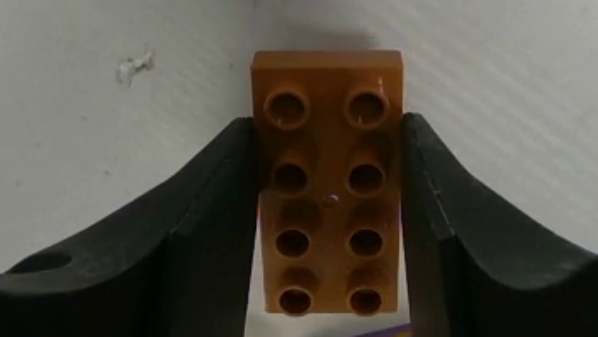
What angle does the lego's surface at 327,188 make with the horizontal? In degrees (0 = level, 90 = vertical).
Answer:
1 degree
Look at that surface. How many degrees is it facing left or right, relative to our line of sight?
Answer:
1 degree left
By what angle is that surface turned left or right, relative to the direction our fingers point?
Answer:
2 degrees right
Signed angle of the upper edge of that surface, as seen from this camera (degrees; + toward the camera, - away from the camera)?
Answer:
28
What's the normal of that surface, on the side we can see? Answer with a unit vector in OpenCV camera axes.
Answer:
x=-0.05, y=0.44, z=-0.89
